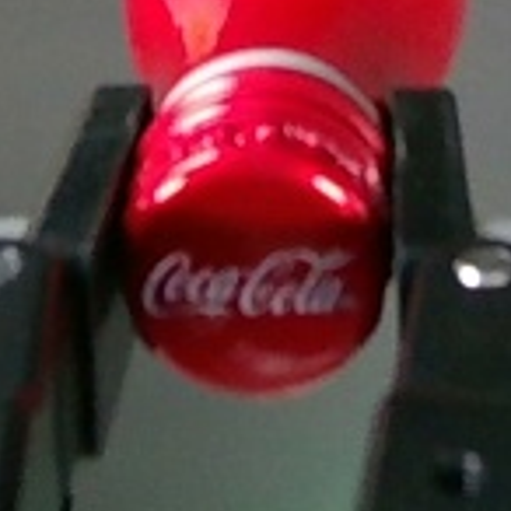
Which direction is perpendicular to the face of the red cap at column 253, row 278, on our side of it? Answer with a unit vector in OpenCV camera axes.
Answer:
[-0.07, 0.53, -0.84]
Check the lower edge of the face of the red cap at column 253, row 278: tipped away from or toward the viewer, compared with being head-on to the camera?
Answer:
away
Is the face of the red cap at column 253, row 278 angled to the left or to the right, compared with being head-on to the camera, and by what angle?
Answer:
5° left
